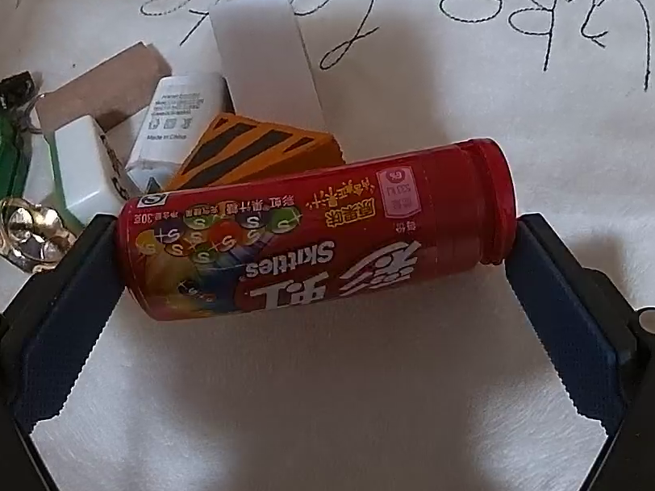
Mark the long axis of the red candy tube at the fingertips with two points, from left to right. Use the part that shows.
(120, 269) and (514, 188)
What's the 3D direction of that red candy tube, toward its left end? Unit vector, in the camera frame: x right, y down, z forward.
[-0.98, 0.21, 0.00]
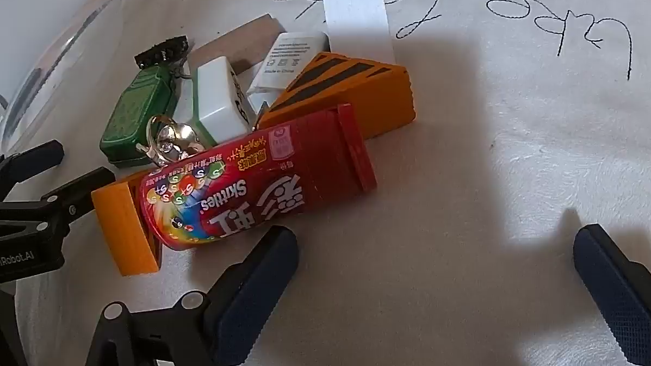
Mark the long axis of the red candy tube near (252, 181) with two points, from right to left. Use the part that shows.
(363, 140) and (144, 223)
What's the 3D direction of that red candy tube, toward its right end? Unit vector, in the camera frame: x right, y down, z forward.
[0.93, -0.34, -0.13]
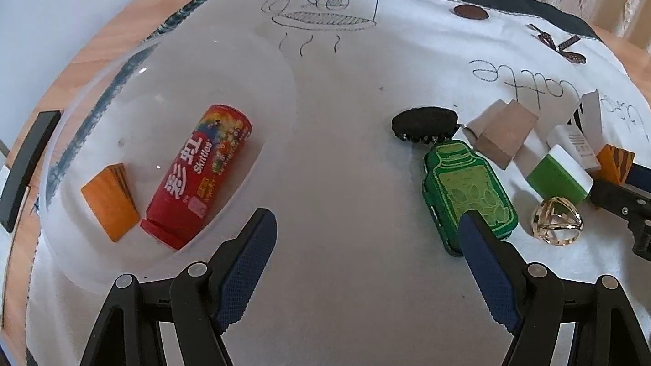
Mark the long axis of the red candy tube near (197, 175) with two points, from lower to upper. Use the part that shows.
(163, 243) and (237, 109)
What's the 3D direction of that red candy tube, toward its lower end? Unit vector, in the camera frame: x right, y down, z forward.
[-0.29, 0.84, -0.46]
